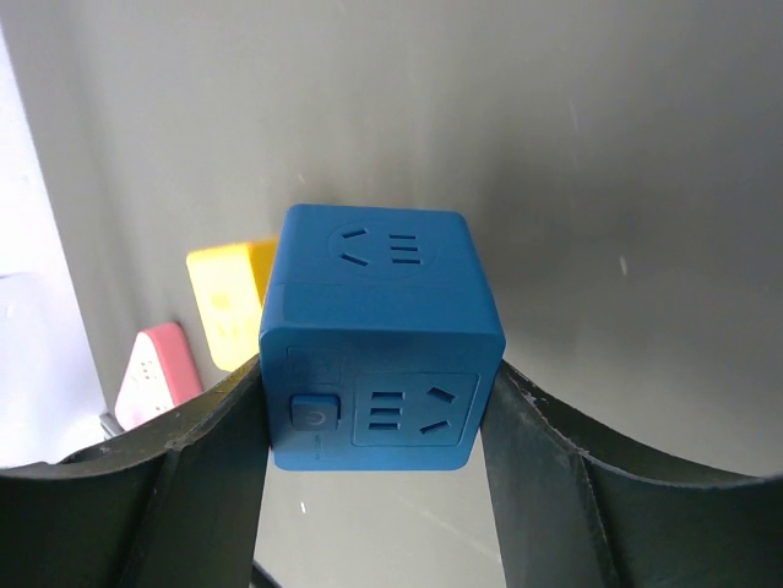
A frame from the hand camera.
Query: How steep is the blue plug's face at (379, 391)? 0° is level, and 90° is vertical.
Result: 49°
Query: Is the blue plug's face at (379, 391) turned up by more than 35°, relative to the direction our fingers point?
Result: No
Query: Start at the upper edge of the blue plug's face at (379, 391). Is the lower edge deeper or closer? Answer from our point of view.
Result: Deeper
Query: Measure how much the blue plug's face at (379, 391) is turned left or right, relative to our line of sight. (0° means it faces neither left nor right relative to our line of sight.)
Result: 3° right
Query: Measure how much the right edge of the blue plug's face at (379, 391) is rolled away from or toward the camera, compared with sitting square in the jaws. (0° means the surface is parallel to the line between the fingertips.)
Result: 3° away
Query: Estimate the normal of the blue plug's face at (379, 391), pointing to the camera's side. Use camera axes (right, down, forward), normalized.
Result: [0.06, 0.57, -0.82]
